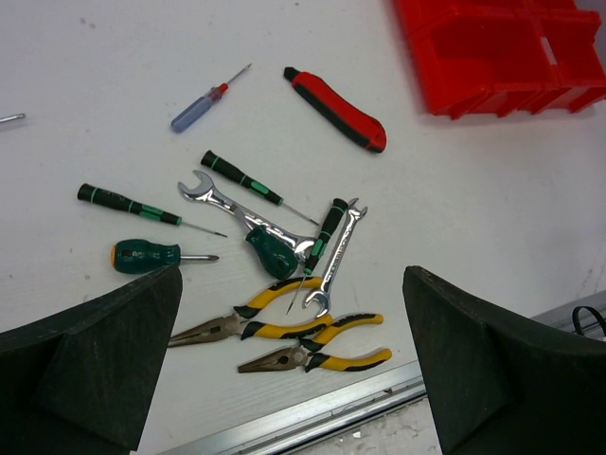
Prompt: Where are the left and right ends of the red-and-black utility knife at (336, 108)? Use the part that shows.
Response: (286, 67) and (384, 148)

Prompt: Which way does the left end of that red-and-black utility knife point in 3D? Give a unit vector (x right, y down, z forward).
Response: x=-0.77, y=-0.64, z=0.02

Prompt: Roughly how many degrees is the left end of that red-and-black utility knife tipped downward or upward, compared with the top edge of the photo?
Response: Up by 40 degrees.

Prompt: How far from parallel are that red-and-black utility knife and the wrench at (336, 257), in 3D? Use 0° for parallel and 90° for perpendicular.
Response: 75 degrees.

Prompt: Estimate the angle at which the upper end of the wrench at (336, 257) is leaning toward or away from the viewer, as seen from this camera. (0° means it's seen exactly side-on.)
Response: Away by 20 degrees.

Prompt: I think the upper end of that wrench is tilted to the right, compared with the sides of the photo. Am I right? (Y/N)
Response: Y

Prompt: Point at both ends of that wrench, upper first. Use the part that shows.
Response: (360, 199) and (313, 316)

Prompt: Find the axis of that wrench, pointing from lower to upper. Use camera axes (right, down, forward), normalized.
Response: x=0.38, y=-0.85, z=0.37

